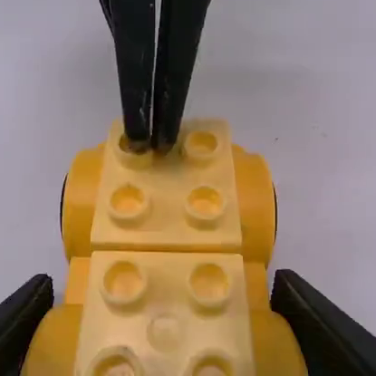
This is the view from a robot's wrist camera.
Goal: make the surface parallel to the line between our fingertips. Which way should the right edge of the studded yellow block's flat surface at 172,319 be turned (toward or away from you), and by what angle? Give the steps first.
Normal (right, down, forward): [0.04, -0.53, -0.85]
Line between the fingertips: [1.00, -0.01, 0.05]
Result: 0 deg
